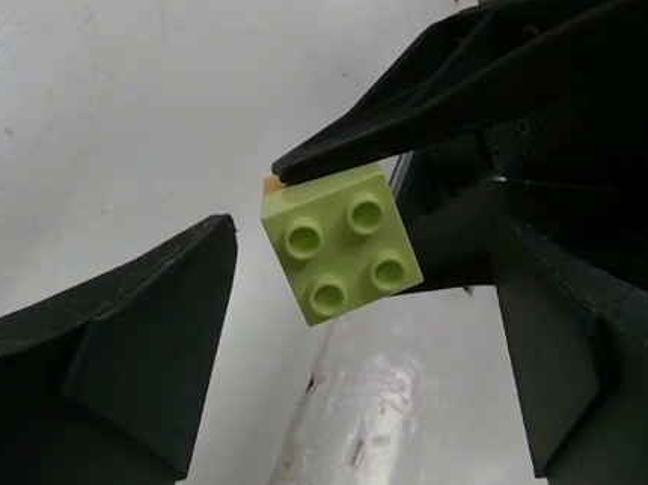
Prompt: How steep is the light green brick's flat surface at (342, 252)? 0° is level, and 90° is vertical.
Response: 44°

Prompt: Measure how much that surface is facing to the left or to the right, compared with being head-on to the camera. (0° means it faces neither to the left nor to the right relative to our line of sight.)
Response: 8° to the right

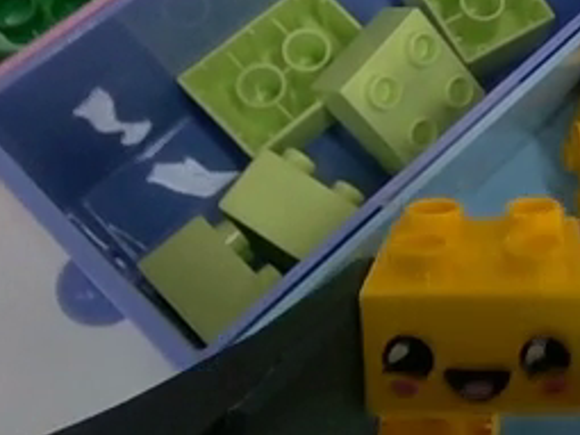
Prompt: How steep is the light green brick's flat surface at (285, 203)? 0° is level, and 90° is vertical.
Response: 1°

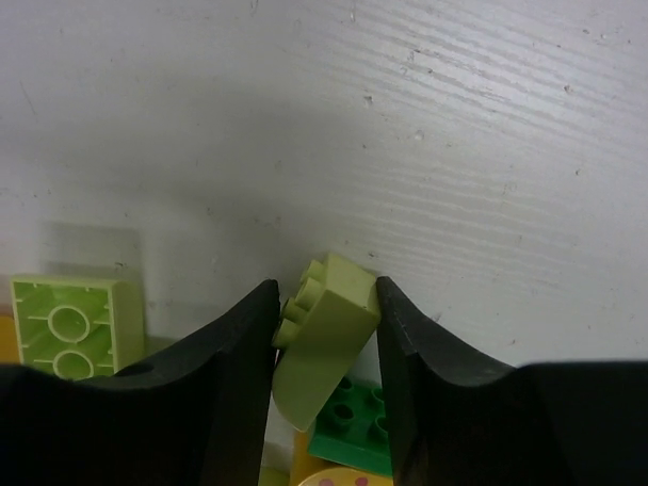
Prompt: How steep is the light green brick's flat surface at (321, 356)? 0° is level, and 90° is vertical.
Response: 2°

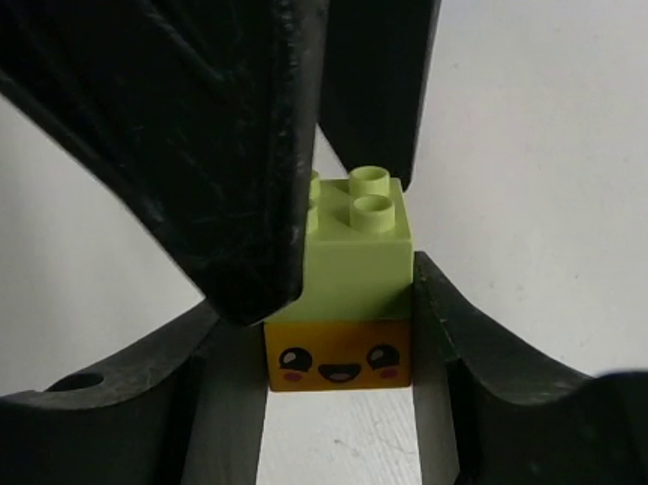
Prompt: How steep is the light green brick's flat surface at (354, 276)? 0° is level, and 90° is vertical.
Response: 46°

